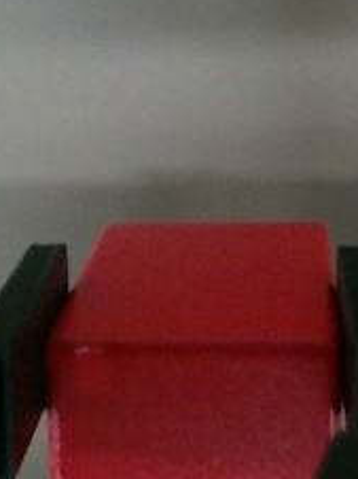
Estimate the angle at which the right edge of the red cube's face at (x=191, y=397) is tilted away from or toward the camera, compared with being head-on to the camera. toward by 6 deg
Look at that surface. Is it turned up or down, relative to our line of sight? down
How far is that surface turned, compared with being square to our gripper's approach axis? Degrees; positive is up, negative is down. -3
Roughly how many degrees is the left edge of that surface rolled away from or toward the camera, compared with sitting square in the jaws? away by 1 deg
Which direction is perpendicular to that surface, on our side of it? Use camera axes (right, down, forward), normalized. [-0.11, 0.43, -0.90]
